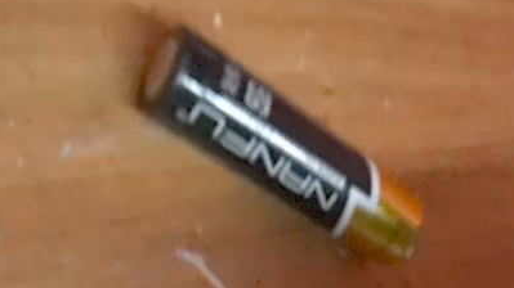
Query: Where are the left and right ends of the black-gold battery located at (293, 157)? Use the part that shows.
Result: (153, 59) and (417, 245)
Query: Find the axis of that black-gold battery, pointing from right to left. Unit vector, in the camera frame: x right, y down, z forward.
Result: x=-0.80, y=-0.47, z=-0.36
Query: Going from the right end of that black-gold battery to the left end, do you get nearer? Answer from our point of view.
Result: yes
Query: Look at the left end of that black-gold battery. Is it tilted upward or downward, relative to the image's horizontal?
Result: upward
